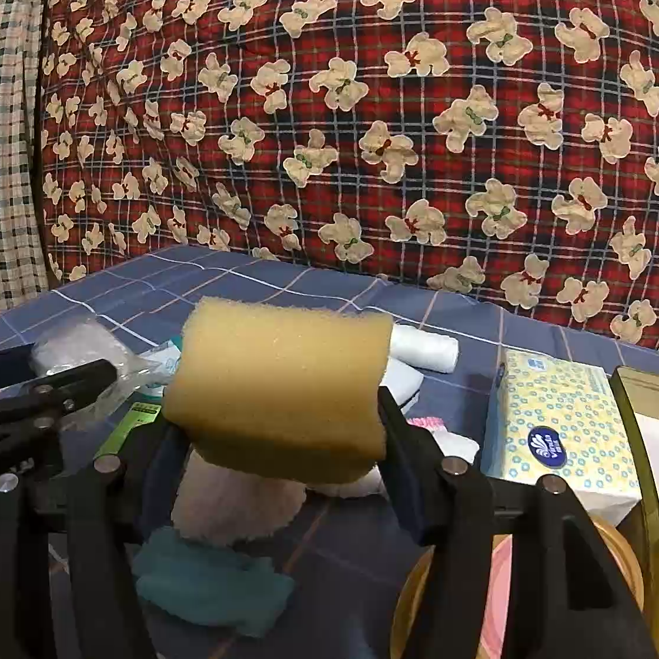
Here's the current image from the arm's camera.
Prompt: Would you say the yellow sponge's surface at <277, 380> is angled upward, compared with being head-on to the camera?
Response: Yes.

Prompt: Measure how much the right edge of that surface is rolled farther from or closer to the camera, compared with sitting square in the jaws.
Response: 5 degrees closer to the camera.

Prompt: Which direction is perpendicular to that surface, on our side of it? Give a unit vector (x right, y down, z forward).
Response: [0.04, -0.45, -0.89]

